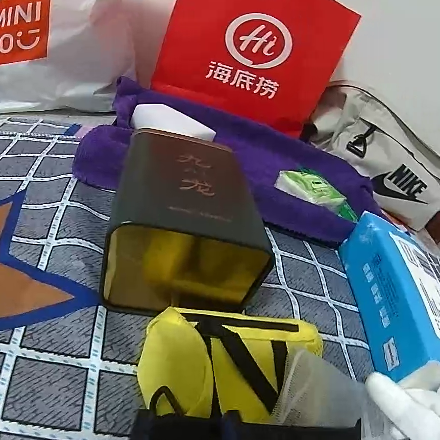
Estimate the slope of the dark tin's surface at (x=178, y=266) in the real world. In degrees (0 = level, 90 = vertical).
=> 90°
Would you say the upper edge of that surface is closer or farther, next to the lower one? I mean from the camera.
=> Closer
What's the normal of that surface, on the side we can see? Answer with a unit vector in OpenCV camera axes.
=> (0.12, 0.60, -0.79)
